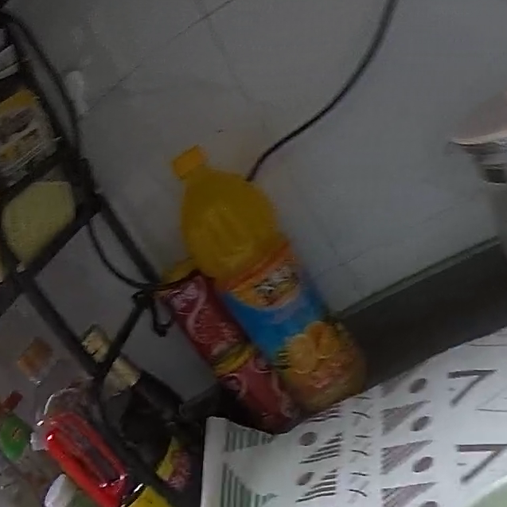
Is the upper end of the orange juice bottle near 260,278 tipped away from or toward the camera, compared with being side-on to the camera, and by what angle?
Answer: Toward by 12 degrees
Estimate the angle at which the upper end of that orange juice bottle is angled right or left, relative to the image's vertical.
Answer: Left by 31 degrees
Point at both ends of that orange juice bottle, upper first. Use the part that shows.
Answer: 188,149 and 341,405
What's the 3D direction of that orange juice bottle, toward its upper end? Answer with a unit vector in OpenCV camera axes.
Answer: x=-0.53, y=-0.83, z=-0.16
